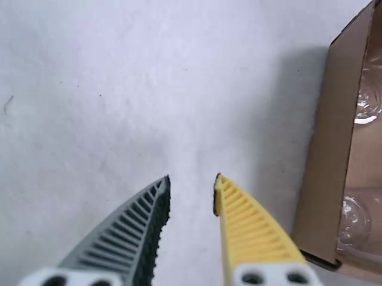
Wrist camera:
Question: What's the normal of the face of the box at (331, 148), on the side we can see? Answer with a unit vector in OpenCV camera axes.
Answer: (-0.97, -0.26, 0.03)

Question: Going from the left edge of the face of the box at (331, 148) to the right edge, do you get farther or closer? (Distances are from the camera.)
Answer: closer

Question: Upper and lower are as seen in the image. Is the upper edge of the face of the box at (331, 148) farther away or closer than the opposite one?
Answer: farther away

